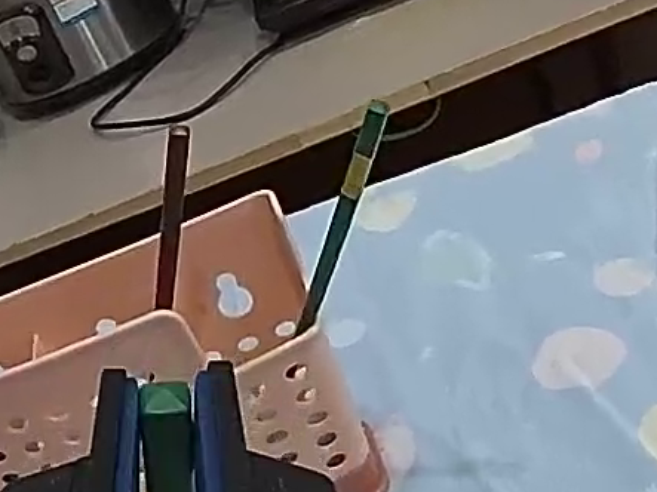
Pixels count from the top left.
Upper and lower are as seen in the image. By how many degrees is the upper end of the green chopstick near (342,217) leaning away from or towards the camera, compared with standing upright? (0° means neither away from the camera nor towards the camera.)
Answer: towards by 20°
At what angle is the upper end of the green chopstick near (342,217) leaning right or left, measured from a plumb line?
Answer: right by 31°
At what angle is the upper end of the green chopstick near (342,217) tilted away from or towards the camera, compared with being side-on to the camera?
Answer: towards by 42°
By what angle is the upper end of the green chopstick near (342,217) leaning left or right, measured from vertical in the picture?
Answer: right by 19°
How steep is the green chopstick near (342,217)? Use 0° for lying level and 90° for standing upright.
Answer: 55°
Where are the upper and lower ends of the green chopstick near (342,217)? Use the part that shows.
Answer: (381,101) and (301,333)
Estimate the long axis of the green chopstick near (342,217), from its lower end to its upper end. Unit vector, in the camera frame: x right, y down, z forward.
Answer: x=0.23, y=-0.69, z=-0.69
